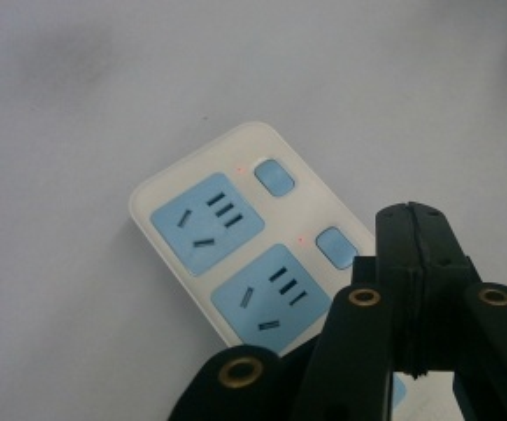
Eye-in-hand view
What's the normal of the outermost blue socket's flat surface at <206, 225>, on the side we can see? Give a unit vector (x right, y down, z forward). x=-0.14, y=-0.41, z=-0.90
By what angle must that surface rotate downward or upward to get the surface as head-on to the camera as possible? Turn it downward by 23°.
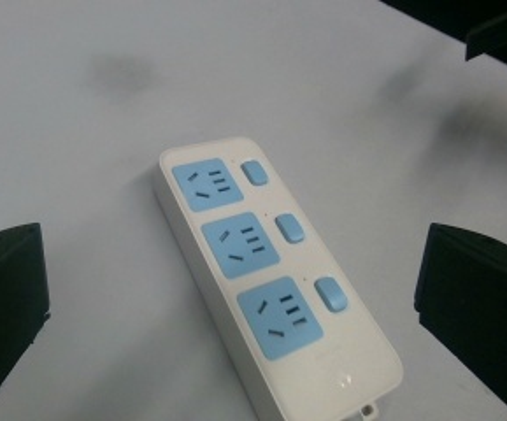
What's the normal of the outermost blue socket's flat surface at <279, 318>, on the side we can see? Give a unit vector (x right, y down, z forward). x=0.31, y=-0.56, z=-0.76
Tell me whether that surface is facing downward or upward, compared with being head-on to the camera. Upward.
